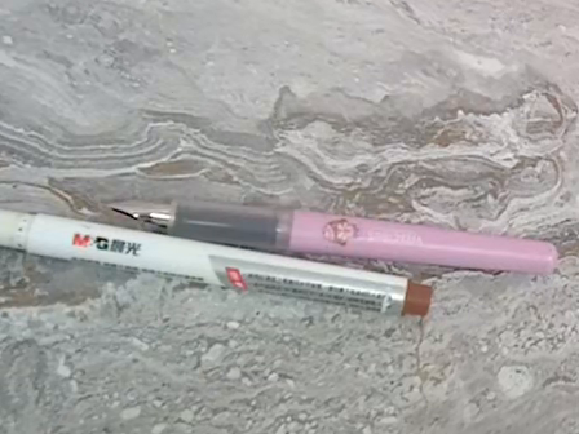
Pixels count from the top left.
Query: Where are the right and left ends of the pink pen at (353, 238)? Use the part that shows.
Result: (557, 259) and (109, 213)
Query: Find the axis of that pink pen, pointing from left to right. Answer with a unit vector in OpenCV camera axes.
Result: [0.99, 0.11, -0.04]
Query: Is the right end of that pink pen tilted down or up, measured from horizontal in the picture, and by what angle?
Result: Down by 6 degrees
